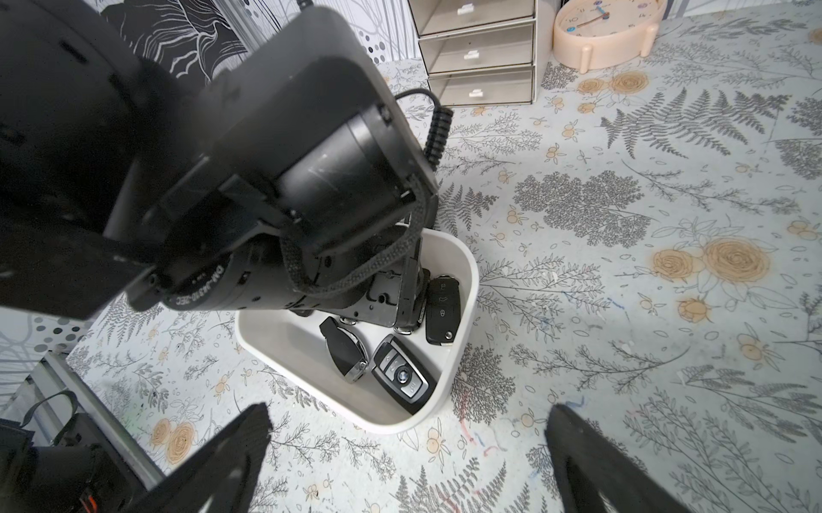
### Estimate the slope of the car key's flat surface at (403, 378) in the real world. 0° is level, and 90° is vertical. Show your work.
Normal (right, down, forward): x=-0.35, y=-0.51, z=-0.78
Up: x=-0.32, y=-0.49, z=-0.81
Result: 3°

